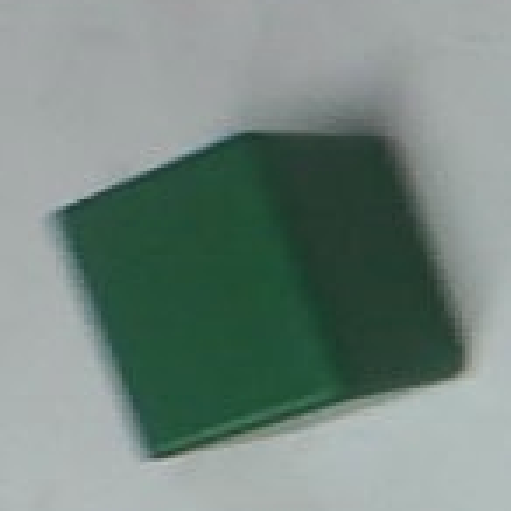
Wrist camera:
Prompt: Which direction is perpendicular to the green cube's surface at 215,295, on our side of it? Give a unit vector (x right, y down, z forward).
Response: (-0.59, 0.08, -0.80)

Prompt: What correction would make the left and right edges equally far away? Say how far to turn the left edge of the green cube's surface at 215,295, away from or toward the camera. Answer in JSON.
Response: {"turn": "toward", "degrees": 38}

